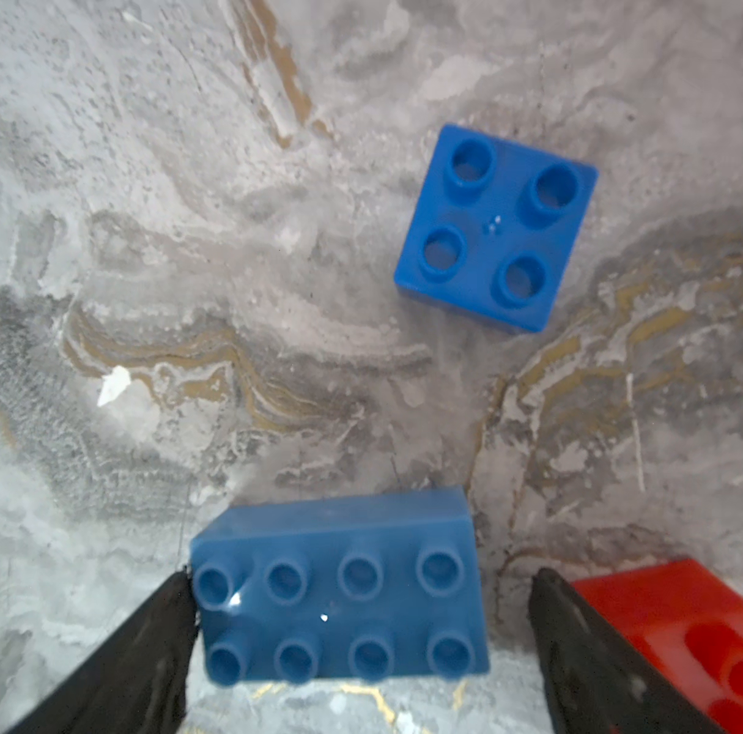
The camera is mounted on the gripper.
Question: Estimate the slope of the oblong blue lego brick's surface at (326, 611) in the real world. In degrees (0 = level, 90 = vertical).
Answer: 2 degrees

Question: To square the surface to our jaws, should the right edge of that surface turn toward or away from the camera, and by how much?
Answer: Turn it away from the camera by 5 degrees

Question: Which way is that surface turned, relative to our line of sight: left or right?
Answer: Left

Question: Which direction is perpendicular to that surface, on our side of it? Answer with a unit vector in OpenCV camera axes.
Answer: x=-0.09, y=0.05, z=-1.00

